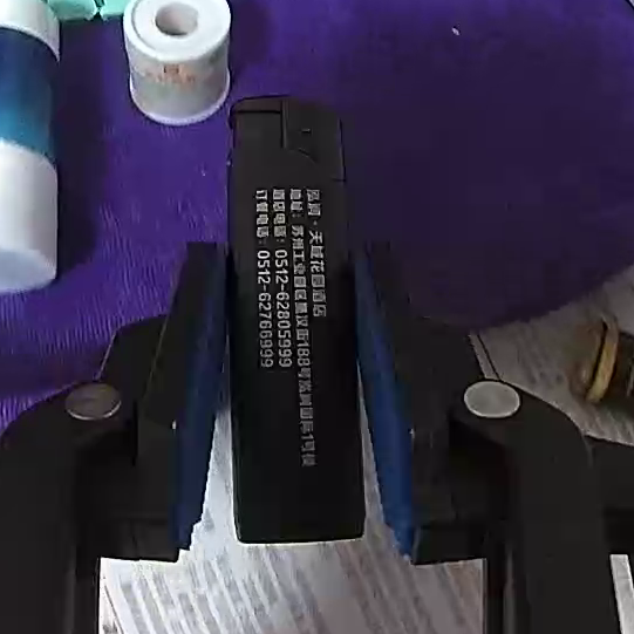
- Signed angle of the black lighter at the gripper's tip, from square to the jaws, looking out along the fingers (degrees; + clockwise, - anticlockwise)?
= -3
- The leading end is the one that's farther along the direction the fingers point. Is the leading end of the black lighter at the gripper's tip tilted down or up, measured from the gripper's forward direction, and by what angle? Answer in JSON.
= {"direction": "up", "degrees": 46}
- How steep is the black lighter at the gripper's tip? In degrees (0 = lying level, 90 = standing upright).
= 4°
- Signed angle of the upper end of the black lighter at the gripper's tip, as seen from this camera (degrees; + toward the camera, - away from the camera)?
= -10
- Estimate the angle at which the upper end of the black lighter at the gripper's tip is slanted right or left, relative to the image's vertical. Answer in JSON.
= {"direction": "left", "degrees": 3}
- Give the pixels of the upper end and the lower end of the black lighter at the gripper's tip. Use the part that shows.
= 283,97 and 305,541
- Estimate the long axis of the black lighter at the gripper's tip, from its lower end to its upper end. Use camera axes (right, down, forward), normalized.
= (-0.06, -0.98, 0.17)
